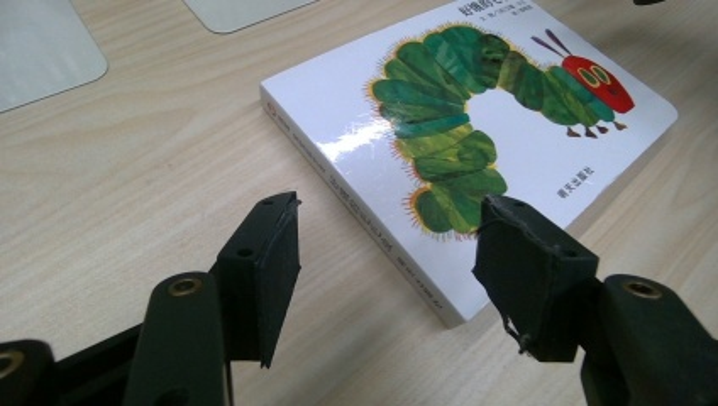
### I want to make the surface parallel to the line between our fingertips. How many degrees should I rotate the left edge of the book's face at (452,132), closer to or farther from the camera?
Turn it farther from the camera by 8°.

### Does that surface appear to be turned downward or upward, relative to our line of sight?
Upward.

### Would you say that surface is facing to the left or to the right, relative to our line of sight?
To the right.

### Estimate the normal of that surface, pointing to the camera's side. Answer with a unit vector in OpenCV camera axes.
[0.15, -0.46, -0.88]

